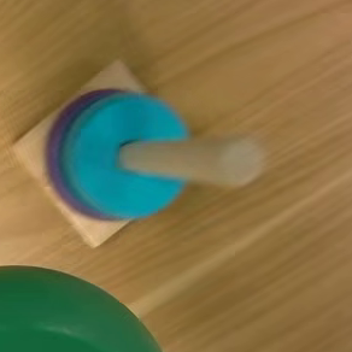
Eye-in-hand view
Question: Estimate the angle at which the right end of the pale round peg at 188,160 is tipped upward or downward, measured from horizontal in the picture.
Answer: 2° down.

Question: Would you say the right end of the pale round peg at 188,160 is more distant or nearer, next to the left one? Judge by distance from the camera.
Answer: Nearer.

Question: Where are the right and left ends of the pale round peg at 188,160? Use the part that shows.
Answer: 263,163 and 120,157

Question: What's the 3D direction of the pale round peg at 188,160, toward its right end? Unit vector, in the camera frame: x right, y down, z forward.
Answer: x=0.39, y=0.06, z=-0.92

